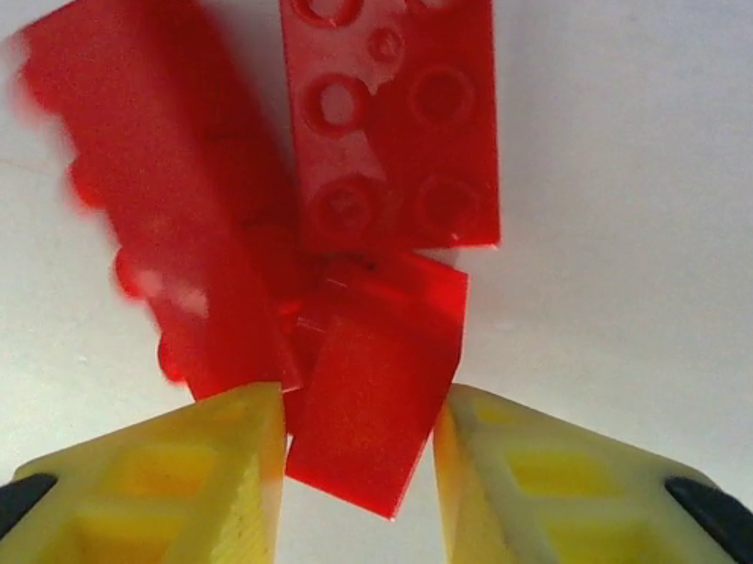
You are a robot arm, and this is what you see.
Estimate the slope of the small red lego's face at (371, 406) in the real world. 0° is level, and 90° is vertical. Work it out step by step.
Normal (right, down, forward): x=-0.12, y=0.30, z=-0.95
Up: x=-0.16, y=0.35, z=-0.92
Result: 4 deg
